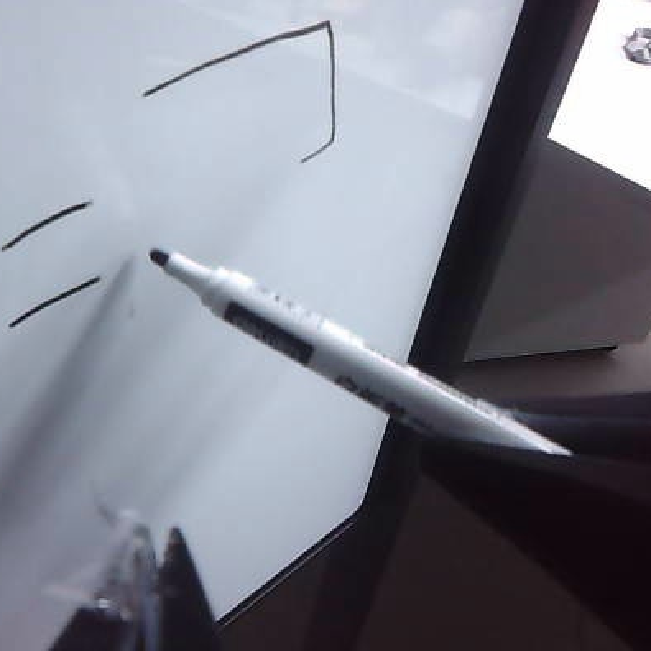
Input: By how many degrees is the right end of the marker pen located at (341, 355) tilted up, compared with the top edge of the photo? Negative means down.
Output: -28
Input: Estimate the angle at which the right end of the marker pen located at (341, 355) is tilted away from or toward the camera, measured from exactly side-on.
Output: 1 deg toward
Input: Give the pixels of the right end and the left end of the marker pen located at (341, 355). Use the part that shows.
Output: (560, 471) and (149, 254)
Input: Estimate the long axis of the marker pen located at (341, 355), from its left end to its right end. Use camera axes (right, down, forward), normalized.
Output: x=0.89, y=0.46, z=-0.05
